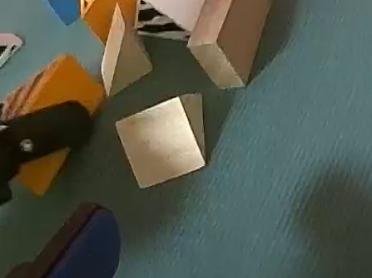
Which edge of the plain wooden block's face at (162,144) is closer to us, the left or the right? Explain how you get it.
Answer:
Normal (right, down, forward): x=-0.34, y=0.15, z=-0.93
Result: right
